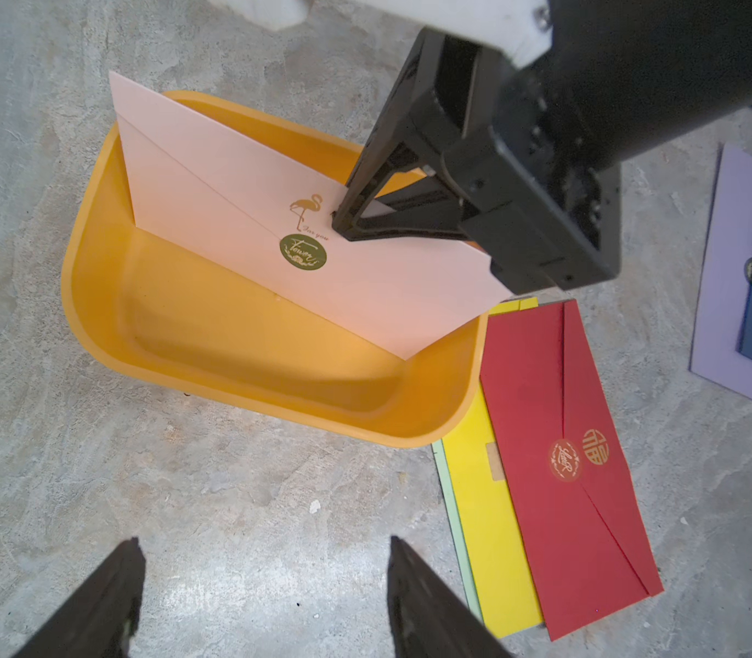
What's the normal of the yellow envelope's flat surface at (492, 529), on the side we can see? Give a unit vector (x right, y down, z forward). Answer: (0.42, -0.17, -0.89)
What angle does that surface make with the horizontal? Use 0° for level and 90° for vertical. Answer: 1 degree
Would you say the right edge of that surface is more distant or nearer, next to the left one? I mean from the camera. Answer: more distant
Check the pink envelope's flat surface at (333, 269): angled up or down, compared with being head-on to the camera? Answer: down
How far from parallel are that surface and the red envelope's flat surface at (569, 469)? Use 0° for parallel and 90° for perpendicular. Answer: 78 degrees
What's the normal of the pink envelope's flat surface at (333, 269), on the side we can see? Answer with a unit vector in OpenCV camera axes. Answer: (-0.23, 0.83, -0.50)
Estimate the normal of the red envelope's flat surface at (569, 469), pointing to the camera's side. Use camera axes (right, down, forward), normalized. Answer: (0.42, -0.18, -0.89)
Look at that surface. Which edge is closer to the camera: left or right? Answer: left
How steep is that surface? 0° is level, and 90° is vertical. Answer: 1 degree
